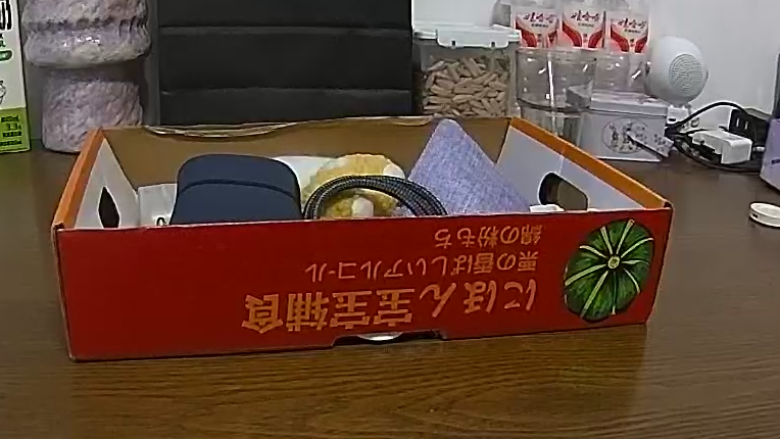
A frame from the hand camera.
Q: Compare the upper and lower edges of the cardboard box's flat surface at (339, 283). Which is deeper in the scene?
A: the lower edge
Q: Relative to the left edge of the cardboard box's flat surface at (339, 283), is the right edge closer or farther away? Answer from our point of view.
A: farther away
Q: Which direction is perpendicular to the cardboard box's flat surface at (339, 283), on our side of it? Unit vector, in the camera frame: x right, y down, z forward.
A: [0.26, 0.38, -0.89]
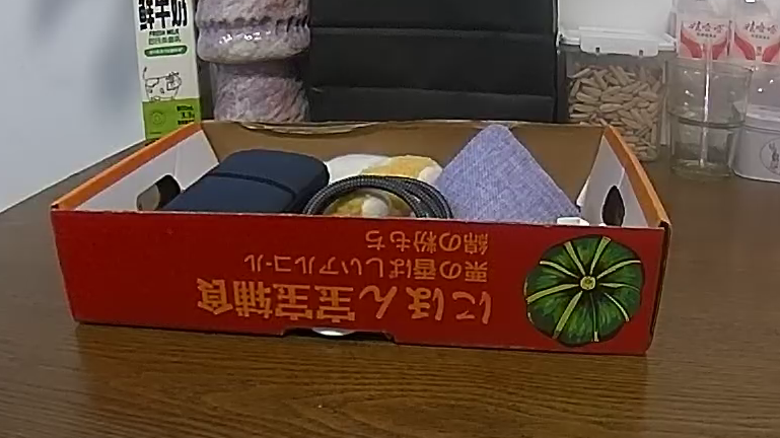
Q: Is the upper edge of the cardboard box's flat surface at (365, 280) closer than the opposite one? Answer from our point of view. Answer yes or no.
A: yes
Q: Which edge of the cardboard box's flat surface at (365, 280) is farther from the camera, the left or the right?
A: the left edge
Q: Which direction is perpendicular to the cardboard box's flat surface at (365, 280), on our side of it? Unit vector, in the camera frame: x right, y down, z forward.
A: [-0.15, 0.38, -0.91]
